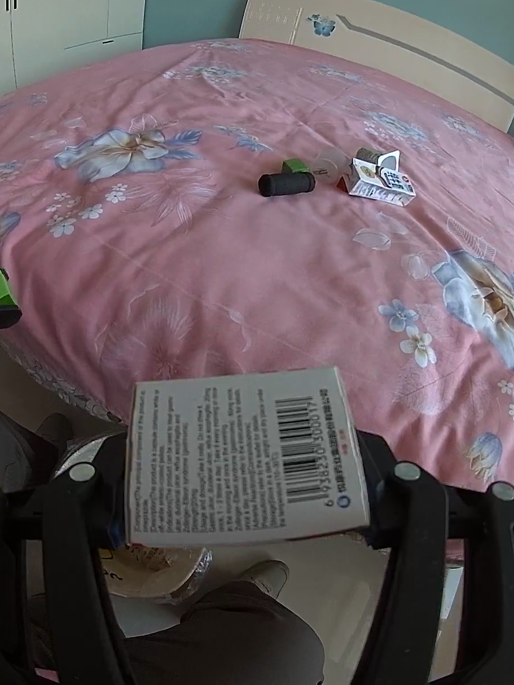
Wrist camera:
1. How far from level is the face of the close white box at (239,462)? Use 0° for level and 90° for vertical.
11°
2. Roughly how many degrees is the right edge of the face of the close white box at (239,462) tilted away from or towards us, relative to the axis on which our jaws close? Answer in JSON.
{"direction": "towards", "degrees": 3}
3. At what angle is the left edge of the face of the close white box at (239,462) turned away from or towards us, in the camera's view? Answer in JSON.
{"direction": "away", "degrees": 4}
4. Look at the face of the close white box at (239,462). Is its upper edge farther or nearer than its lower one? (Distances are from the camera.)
Farther
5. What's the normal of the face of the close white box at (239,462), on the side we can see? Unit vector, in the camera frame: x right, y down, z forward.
x=-0.02, y=-0.54, z=-0.84
